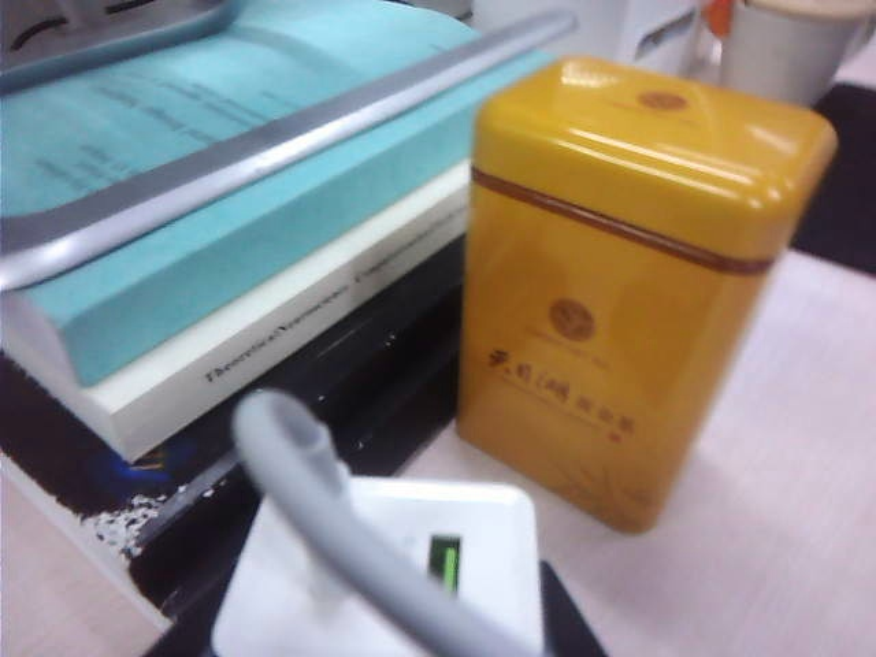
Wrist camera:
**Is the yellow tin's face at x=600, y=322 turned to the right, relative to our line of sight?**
No.

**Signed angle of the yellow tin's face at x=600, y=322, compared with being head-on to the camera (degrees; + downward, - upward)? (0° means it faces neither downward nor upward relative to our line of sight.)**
36

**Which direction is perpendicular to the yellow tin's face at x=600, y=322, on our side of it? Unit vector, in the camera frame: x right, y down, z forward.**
x=-0.58, y=0.55, z=-0.60

